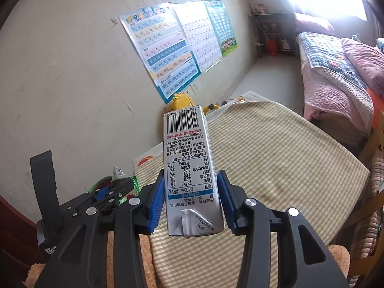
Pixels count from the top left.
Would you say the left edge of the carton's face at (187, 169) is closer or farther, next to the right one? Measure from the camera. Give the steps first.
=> Normal (right, down, forward): (-0.23, -0.48, -0.85)
Result: farther
